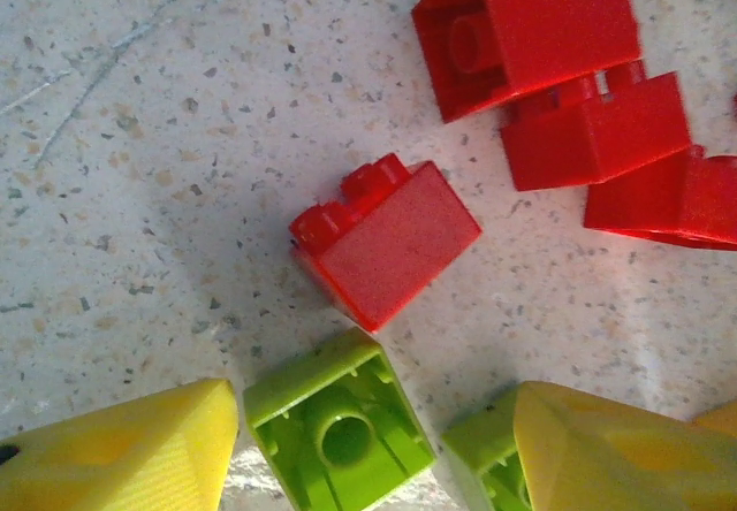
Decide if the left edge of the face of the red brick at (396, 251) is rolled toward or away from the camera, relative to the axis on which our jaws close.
toward the camera
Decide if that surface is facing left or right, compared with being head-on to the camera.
right
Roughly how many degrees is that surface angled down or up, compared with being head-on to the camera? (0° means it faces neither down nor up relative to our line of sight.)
2 deg down
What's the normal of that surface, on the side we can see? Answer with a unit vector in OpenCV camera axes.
[0.29, 0.04, -0.96]
